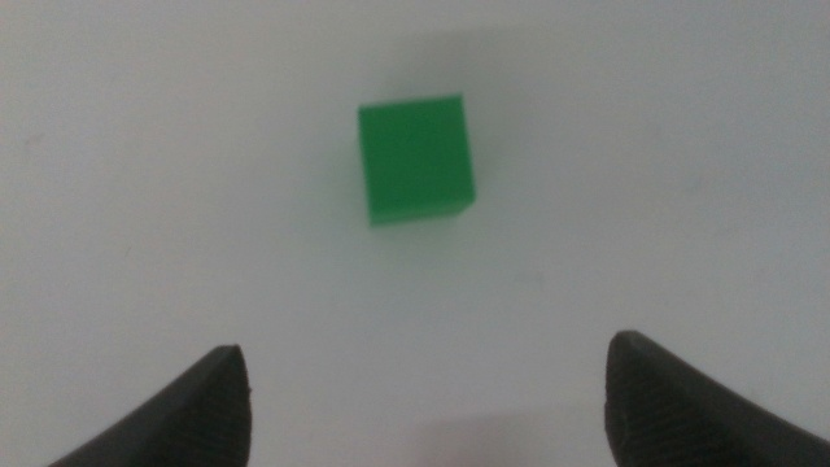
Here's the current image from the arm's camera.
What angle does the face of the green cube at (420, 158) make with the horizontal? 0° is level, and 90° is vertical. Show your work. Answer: Normal (right, down, forward): x=0.16, y=0.02, z=-0.99
Up: x=0.09, y=-0.12, z=-0.99
Result: 9°
